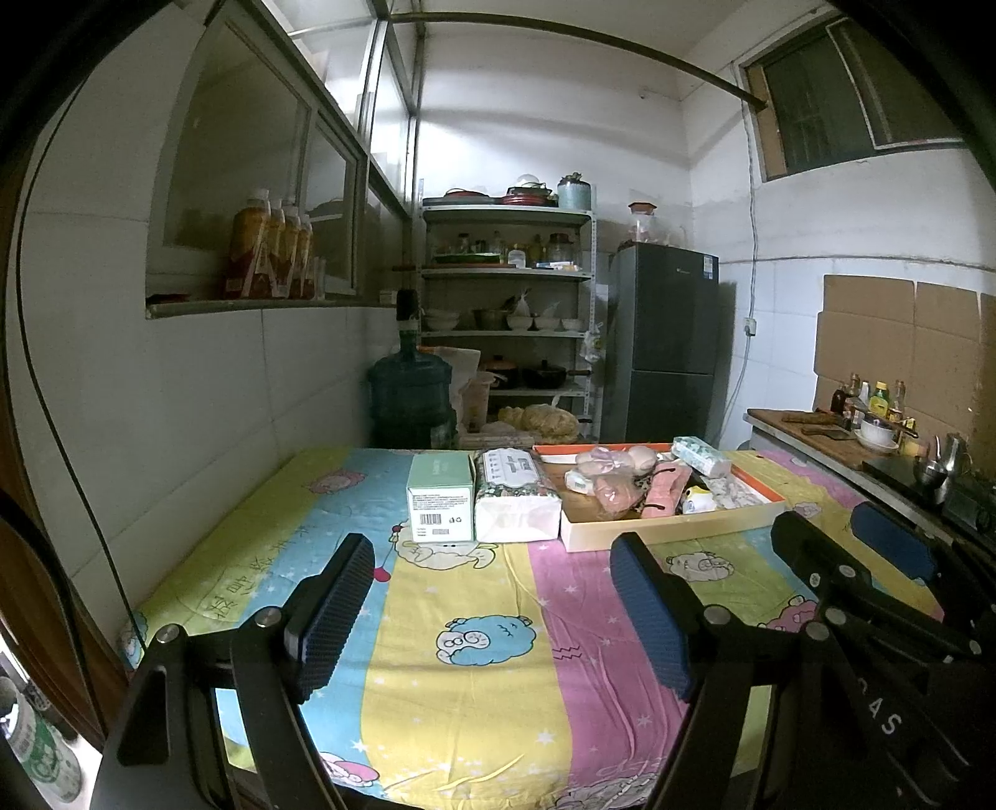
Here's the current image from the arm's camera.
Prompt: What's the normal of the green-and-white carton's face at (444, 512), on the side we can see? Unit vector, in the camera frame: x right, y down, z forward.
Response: [0.11, 0.21, -0.97]

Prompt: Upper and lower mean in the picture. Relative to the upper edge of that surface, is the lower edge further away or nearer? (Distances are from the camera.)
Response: further away

